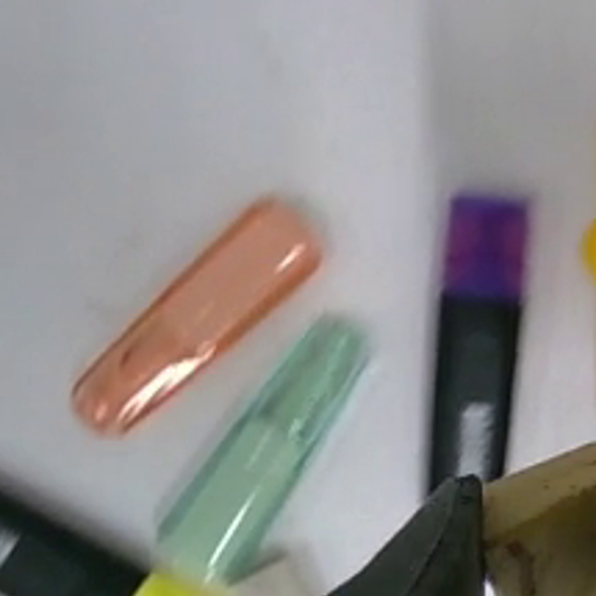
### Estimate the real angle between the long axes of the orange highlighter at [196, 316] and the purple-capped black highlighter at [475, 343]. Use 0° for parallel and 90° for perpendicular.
38°

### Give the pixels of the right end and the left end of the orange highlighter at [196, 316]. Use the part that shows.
[299, 213] and [87, 424]

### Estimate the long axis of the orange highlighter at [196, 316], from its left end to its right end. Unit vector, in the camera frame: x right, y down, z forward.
[0.69, -0.72, 0.02]

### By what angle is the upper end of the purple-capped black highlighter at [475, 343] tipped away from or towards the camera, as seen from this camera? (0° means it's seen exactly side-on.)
0°

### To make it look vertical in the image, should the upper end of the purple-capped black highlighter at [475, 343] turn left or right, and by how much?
turn it left by 6°

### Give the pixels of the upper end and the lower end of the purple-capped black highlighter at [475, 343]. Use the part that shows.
[490, 195] and [461, 491]

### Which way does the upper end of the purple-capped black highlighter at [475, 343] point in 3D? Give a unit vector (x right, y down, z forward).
[0.10, -0.99, 0.03]

